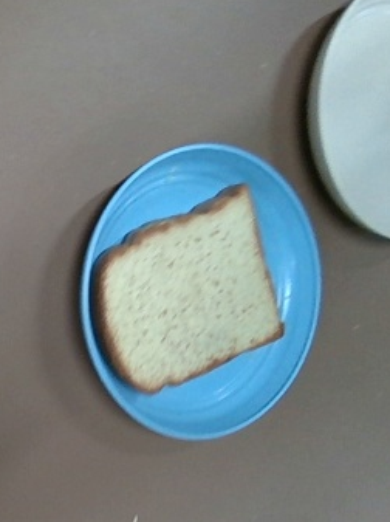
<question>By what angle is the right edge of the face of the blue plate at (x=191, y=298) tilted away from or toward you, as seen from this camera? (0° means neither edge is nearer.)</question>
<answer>40 degrees away from me.</answer>
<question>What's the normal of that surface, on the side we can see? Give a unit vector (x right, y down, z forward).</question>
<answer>(0.65, -0.04, -0.76)</answer>
